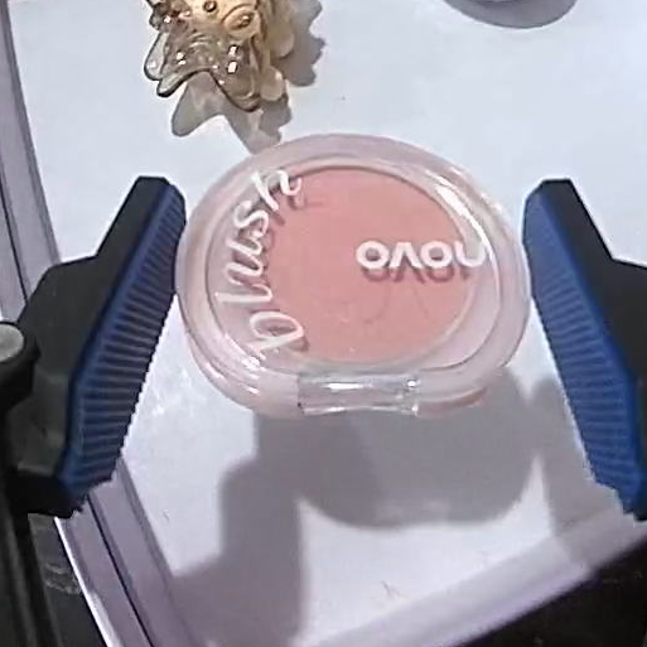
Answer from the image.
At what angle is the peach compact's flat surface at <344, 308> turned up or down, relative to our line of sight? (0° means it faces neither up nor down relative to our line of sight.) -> up by 22 degrees
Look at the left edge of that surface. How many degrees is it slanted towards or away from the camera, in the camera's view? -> towards by 7 degrees
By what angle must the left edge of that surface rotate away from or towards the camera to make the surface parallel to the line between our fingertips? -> turn it away from the camera by 6 degrees
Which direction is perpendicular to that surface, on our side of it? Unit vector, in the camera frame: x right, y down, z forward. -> x=0.09, y=-0.35, z=-0.93
